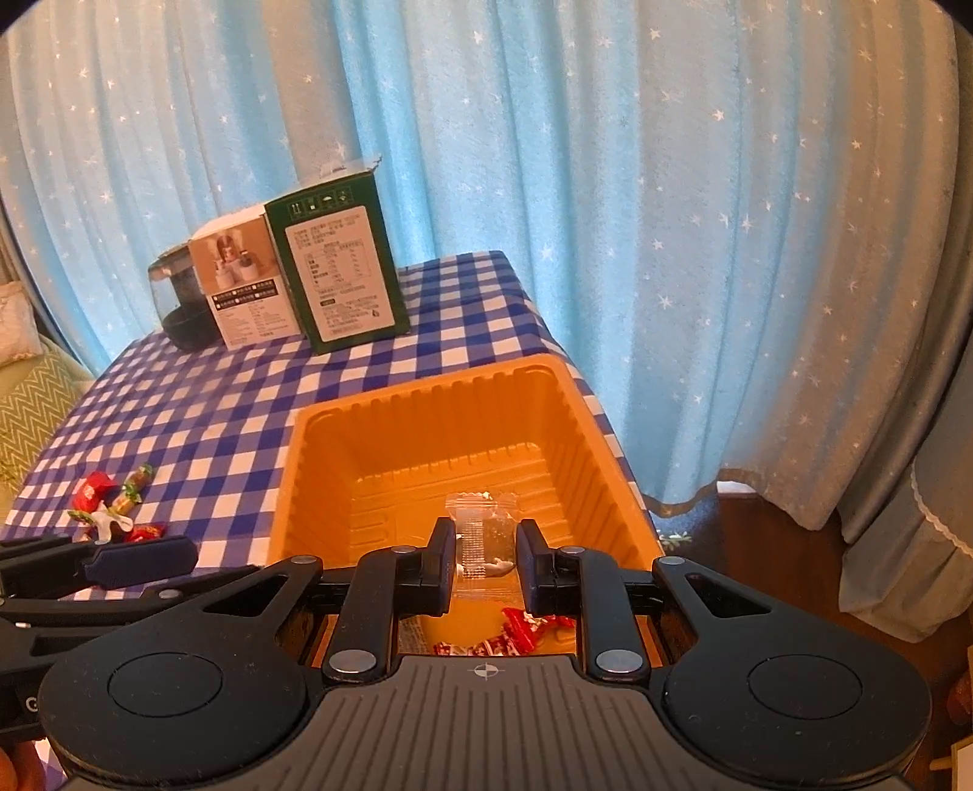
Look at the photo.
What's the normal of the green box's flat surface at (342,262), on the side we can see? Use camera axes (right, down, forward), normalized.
(0.16, 0.56, -0.81)

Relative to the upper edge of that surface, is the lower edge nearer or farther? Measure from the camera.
farther

